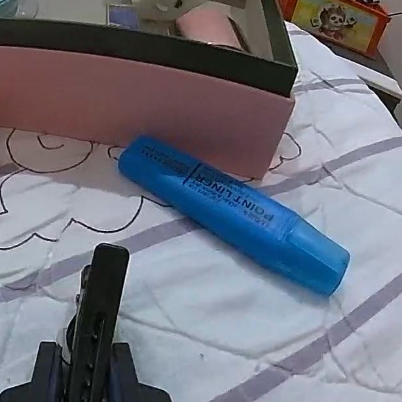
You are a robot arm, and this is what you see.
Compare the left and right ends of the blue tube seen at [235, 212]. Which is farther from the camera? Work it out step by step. Ends: left [123, 149]; right [341, 280]
Axis, right to left (right, down, forward): x=-0.85, y=-0.48, z=0.23
Result: left
